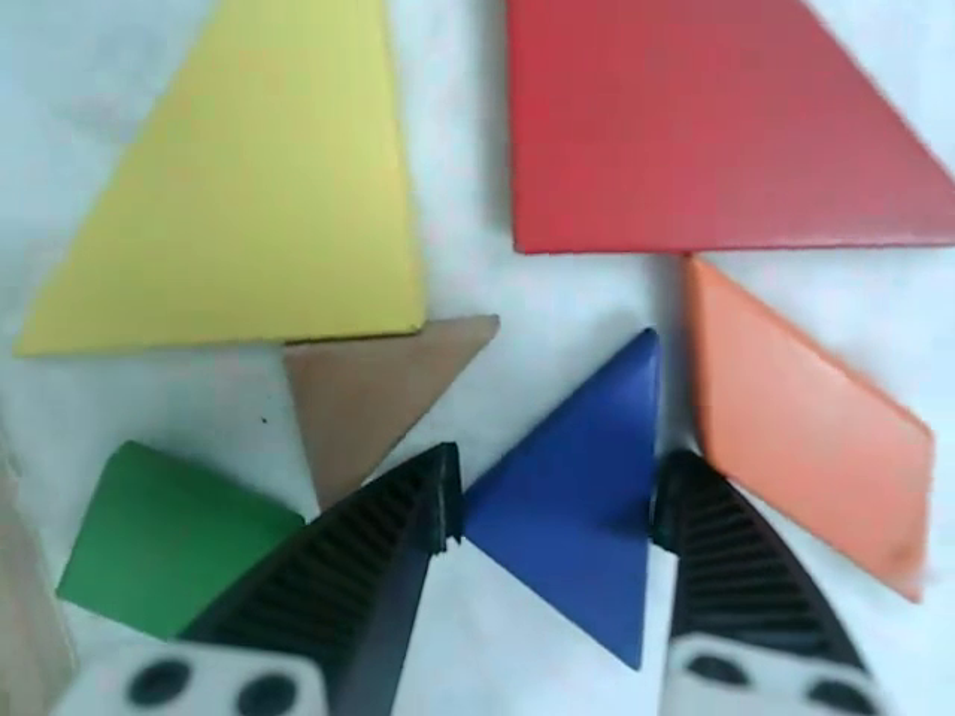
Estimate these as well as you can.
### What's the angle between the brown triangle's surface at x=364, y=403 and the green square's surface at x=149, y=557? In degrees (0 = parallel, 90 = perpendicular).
3 degrees.

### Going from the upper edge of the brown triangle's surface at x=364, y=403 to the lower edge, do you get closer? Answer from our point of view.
No.

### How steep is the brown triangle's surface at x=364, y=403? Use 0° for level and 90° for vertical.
4 degrees.

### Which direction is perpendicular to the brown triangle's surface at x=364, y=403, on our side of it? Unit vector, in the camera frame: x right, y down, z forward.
x=0.00, y=0.44, z=-0.90

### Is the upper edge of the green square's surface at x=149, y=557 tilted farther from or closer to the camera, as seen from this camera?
Closer to the camera.

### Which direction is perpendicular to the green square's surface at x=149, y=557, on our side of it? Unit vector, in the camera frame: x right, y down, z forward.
x=-0.06, y=0.42, z=-0.91

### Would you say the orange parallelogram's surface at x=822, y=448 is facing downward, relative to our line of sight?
Yes.

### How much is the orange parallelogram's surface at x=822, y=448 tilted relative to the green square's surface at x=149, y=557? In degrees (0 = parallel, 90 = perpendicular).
5 degrees.

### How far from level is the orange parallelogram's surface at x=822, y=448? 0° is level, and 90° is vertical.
5 degrees.

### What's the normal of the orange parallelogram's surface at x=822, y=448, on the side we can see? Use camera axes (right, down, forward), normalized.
x=-0.04, y=0.34, z=-0.94

